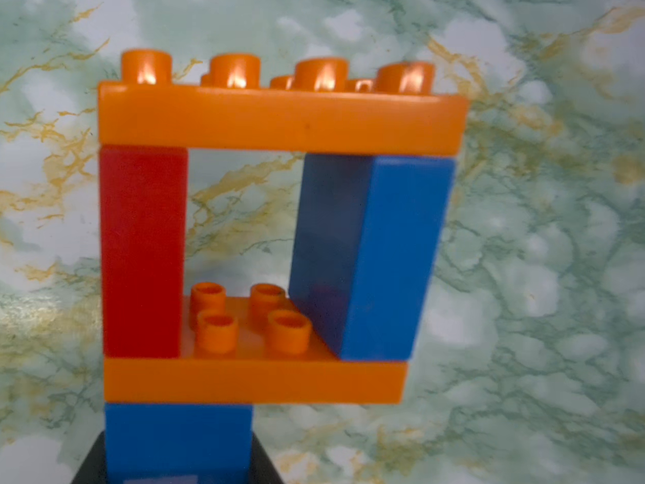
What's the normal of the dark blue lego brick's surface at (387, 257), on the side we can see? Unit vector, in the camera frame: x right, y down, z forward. x=0.42, y=0.22, z=-0.88
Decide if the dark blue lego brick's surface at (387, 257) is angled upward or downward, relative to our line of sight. Down.
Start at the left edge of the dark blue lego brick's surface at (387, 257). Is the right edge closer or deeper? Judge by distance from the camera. Deeper.
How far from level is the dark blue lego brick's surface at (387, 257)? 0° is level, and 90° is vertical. 17 degrees.
